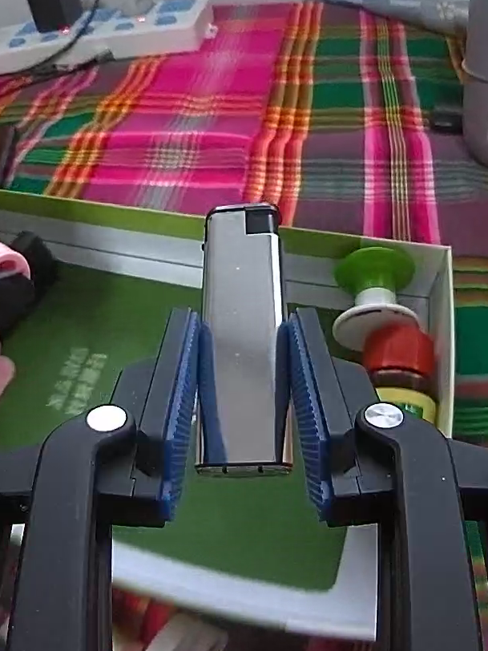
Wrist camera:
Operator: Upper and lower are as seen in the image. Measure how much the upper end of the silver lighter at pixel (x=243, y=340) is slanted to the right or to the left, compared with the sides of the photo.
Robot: 0 degrees
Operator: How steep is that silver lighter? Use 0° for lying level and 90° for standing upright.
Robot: 6 degrees
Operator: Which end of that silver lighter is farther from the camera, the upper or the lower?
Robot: the upper end
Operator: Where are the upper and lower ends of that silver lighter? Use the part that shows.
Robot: (x=242, y=204) and (x=244, y=475)
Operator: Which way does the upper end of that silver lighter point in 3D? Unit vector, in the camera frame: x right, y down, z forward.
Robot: [-0.01, -0.90, 0.44]
